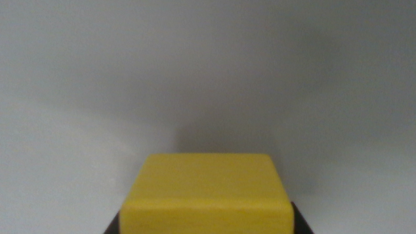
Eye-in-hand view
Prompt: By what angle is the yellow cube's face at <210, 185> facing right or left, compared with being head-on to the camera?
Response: 3° right

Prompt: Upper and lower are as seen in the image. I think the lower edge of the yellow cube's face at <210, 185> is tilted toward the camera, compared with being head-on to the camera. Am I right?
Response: yes

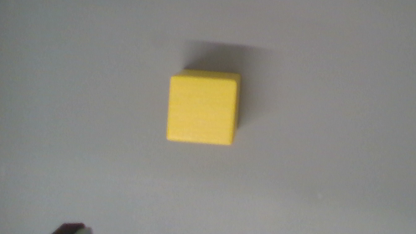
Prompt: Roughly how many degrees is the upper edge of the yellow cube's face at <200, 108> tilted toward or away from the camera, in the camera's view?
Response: 12° toward

